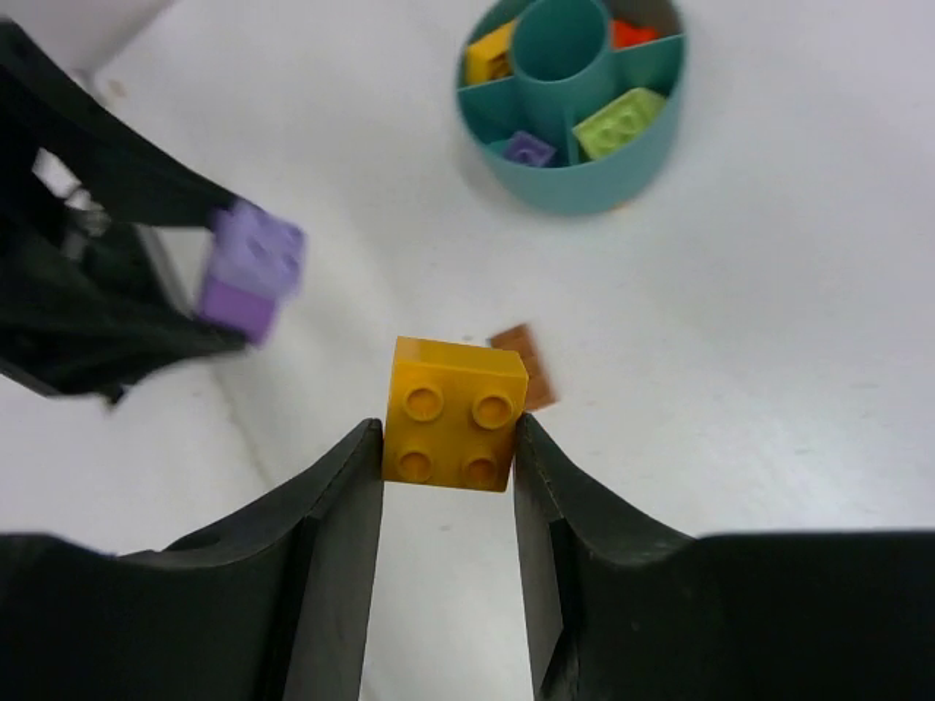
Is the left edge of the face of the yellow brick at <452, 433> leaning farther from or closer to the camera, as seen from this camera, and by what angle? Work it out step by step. Normal (right, down, forward): (0.07, 0.31, -0.95)
Result: 3° closer.
